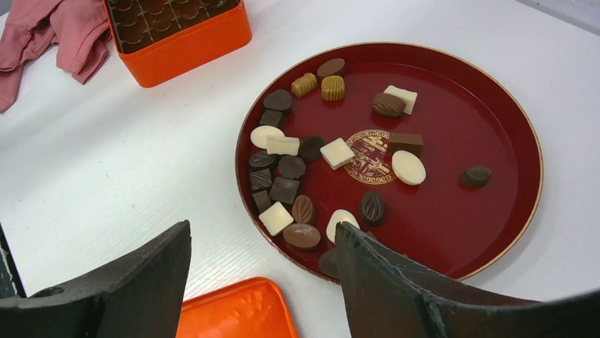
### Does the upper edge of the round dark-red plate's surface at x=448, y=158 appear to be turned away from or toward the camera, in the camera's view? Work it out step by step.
Normal (right, down, forward): [-0.08, -0.50, -0.86]
Result: Away from the camera

